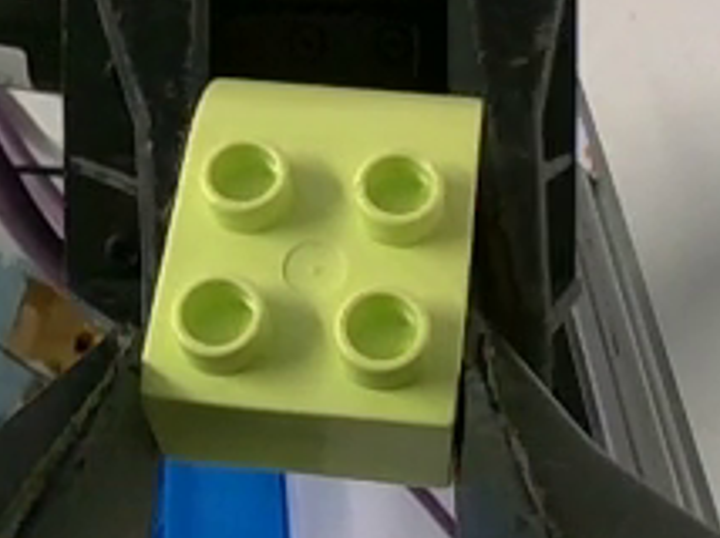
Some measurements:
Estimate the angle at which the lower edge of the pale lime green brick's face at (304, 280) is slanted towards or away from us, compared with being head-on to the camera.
26° towards us
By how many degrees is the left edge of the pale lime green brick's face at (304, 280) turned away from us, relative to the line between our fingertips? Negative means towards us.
0
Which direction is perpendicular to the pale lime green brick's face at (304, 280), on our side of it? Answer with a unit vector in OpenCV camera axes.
x=0.00, y=-0.45, z=-0.89
